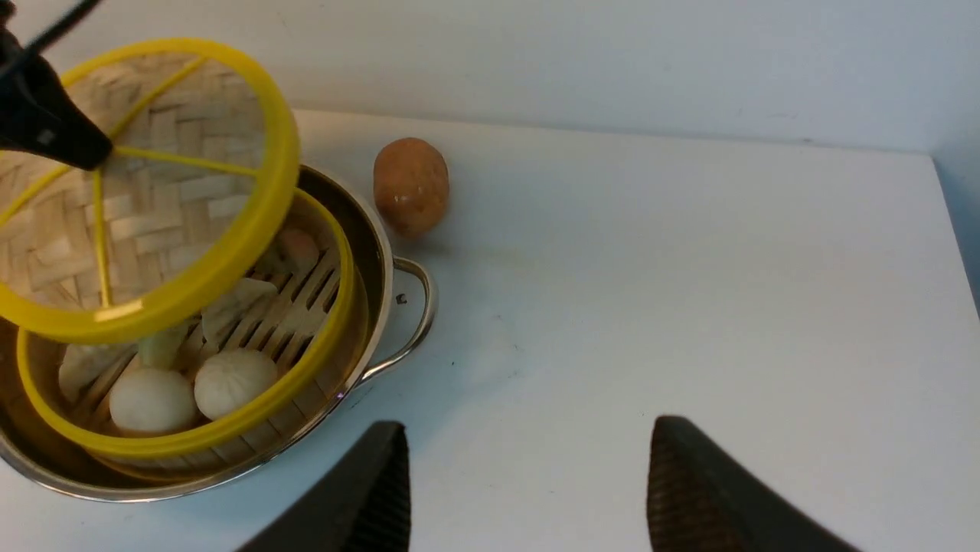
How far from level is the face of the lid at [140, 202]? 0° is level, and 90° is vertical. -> 7°.
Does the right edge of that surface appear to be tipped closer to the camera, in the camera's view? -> Yes.
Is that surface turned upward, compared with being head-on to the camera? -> Yes.
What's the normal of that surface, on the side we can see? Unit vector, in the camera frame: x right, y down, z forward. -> x=-0.10, y=-0.45, z=-0.89
